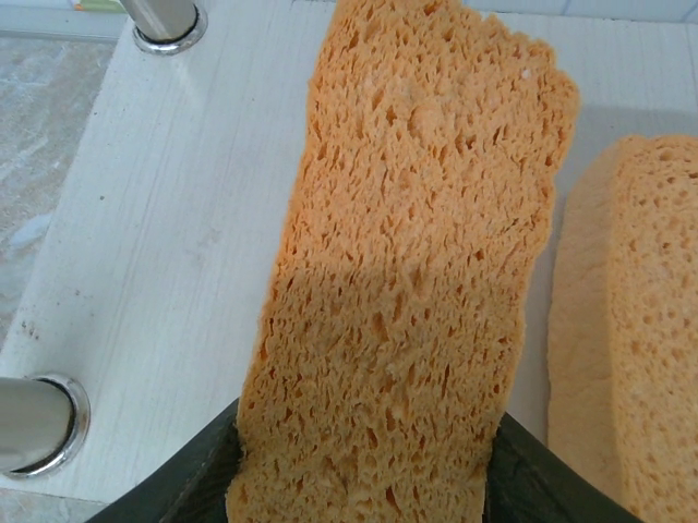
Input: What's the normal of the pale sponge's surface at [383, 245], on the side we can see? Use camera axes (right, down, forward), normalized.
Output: (-0.07, -0.03, -1.00)
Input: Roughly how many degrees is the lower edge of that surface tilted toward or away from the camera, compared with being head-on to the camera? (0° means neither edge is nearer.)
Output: toward by 4 degrees
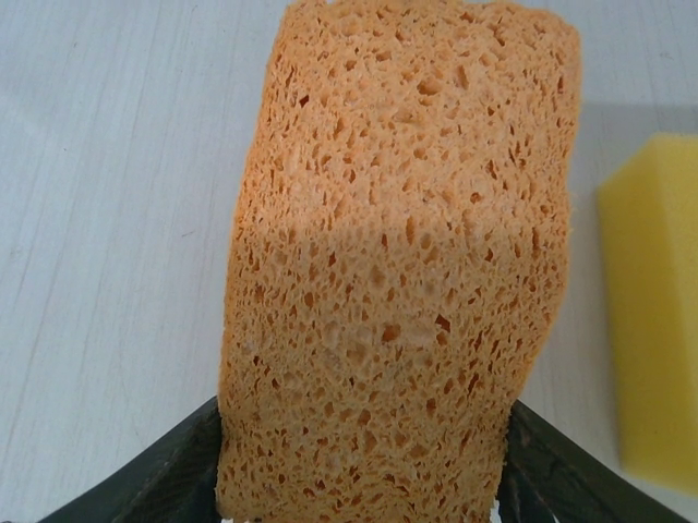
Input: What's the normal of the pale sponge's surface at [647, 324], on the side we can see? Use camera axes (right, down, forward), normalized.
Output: (-1.00, -0.07, 0.02)
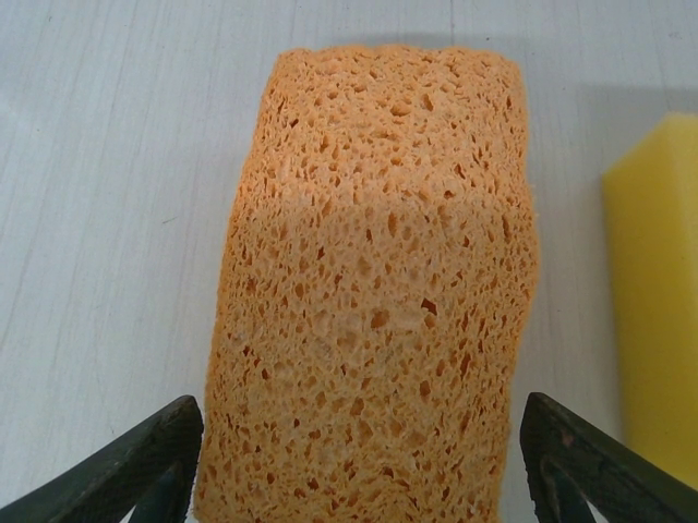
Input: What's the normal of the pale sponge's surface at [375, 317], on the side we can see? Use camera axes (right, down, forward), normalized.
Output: (-0.04, -0.27, -0.96)
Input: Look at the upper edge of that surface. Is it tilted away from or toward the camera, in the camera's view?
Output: away
